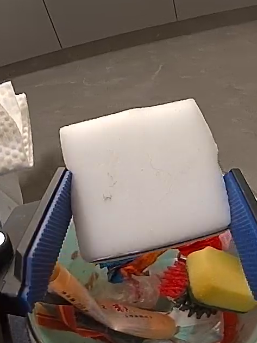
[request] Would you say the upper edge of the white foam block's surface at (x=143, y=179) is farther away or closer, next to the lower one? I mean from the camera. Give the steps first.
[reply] Normal (right, down, forward): [-0.13, -0.28, -0.95]
Result: farther away
